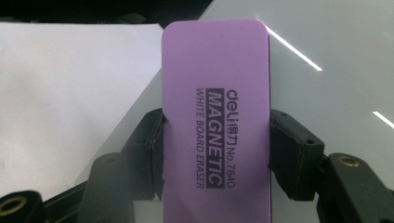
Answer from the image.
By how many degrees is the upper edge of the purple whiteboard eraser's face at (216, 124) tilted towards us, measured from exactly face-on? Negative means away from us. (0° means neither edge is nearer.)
0

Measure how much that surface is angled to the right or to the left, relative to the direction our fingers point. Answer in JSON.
{"direction": "left", "degrees": 7}

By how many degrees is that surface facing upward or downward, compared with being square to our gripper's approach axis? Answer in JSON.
{"direction": "up", "degrees": 21}

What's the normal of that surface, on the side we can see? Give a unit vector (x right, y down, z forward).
x=-0.11, y=-0.07, z=-0.99

